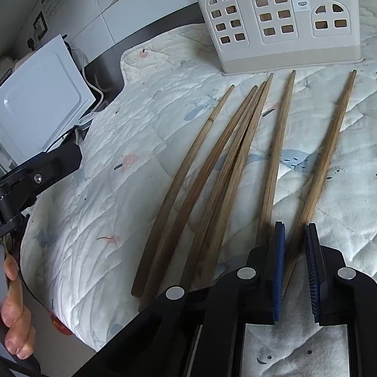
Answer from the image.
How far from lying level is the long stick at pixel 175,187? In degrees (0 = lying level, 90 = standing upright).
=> 0 deg
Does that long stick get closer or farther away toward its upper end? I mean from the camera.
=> Farther away
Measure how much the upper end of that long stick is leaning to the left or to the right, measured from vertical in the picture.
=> To the right by 25 deg
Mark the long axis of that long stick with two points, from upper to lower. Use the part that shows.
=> 233,84 and 134,296
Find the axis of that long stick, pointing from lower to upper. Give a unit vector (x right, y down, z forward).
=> [0.38, -0.82, 0.43]
